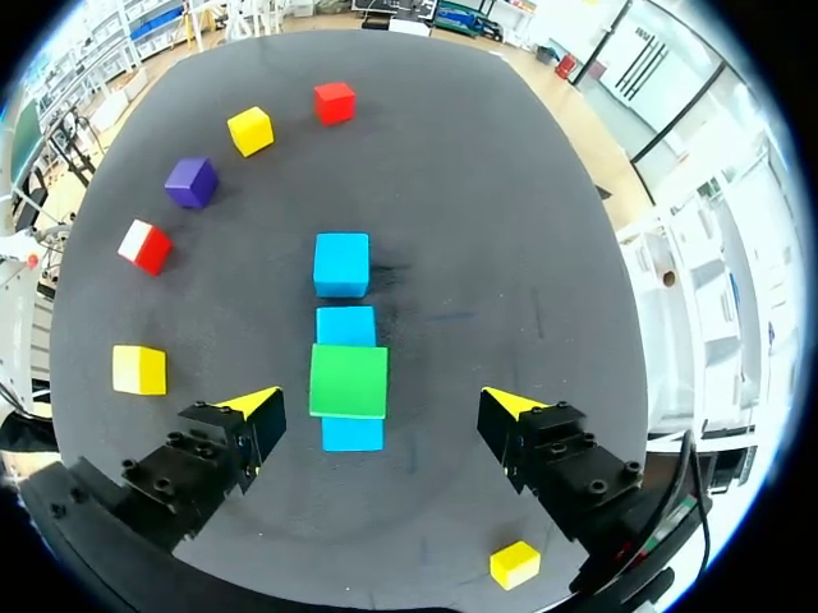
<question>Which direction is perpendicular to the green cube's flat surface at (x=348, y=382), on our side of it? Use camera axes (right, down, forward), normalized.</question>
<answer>x=0.22, y=-0.22, z=-0.95</answer>
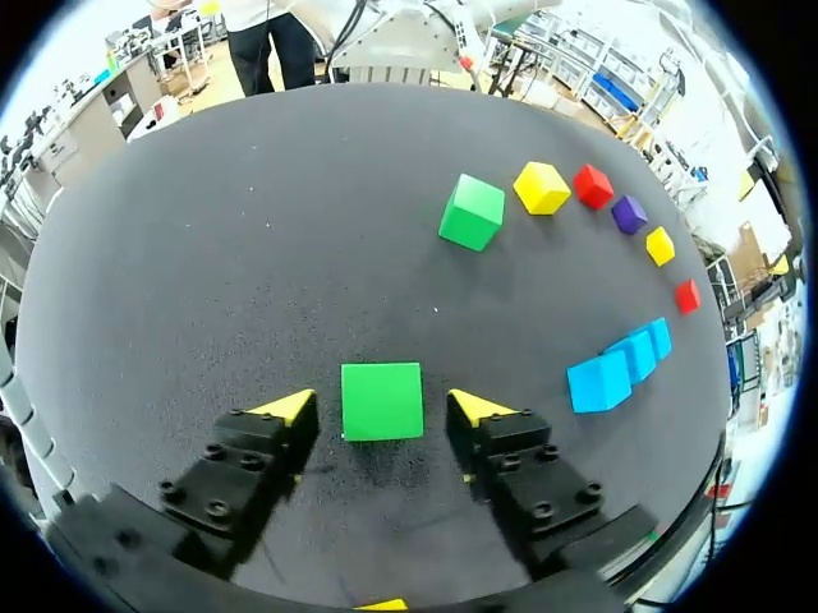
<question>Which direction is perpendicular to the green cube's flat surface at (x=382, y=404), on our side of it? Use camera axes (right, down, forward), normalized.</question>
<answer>x=0.20, y=-0.32, z=-0.93</answer>
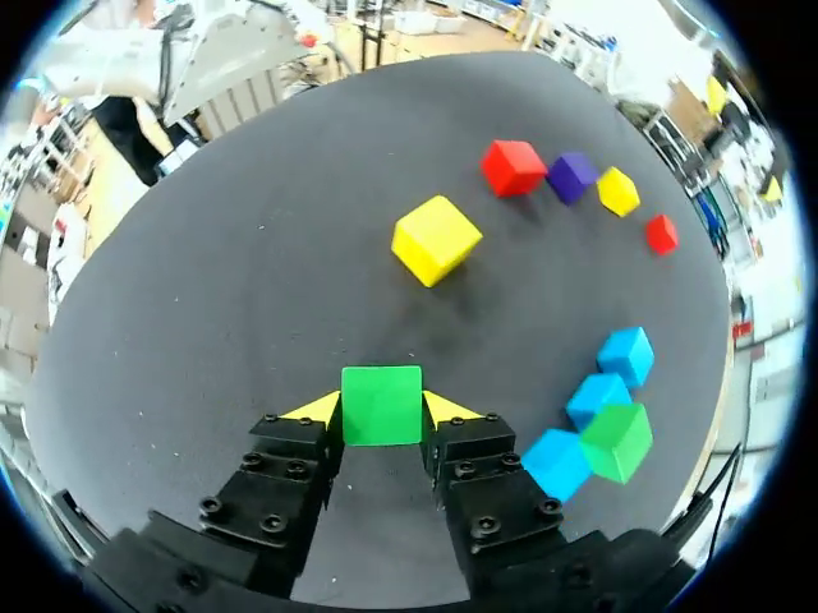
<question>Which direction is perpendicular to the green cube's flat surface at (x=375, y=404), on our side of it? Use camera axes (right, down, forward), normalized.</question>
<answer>x=0.09, y=-0.21, z=-0.97</answer>
